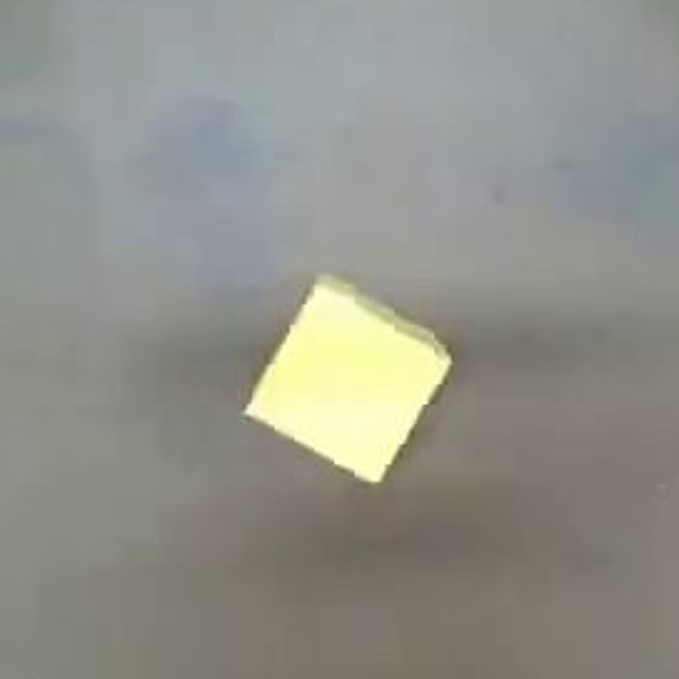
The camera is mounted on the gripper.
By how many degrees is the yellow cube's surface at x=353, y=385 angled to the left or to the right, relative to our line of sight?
1° left
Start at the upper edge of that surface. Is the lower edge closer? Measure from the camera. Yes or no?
No
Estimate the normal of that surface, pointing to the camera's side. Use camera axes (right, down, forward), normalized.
[-0.03, 0.17, -0.98]
